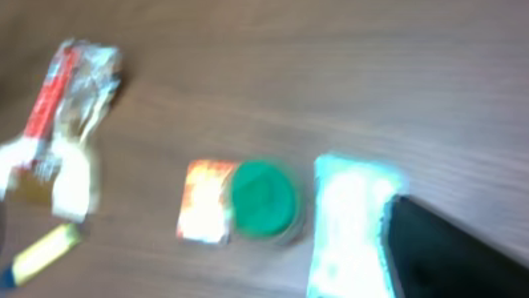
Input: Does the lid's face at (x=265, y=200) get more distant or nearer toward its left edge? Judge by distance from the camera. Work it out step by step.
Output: Normal (right, down, forward): [-0.22, -0.24, -0.95]
Result: More distant
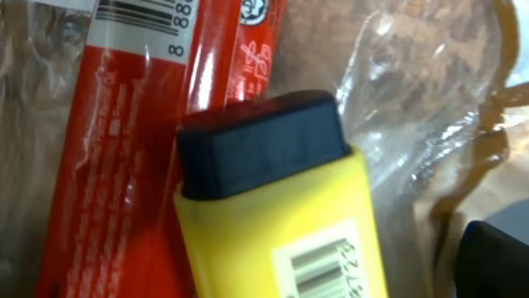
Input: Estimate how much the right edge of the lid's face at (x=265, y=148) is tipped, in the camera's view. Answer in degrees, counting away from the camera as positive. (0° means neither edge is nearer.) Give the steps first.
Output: Normal (right, down, forward): [0.31, 0.05, -0.95]
Result: 18
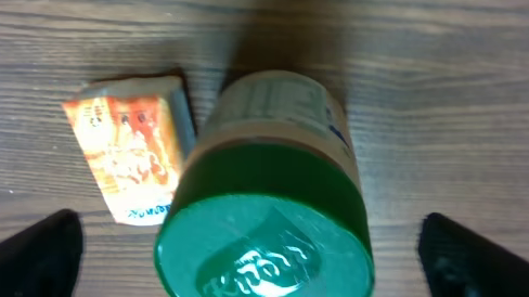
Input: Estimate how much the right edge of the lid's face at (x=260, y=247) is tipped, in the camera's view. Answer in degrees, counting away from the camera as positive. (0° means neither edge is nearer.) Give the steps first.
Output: Normal (right, down, forward): [-0.10, 0.52, -0.85]
Result: -9
